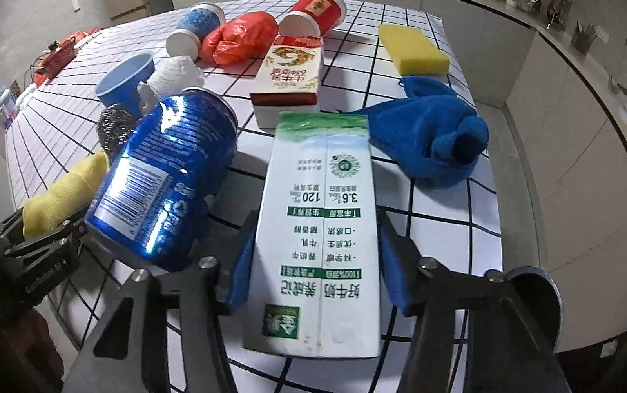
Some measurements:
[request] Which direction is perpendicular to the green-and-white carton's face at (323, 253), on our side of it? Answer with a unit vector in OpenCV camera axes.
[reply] [-0.03, -0.49, -0.87]
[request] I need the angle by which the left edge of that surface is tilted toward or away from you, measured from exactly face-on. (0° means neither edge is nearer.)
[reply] 0°
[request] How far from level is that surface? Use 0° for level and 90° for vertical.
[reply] 0°
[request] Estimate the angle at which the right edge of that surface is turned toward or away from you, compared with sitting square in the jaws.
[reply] toward me by 1°
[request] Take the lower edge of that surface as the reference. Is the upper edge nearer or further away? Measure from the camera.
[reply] further away
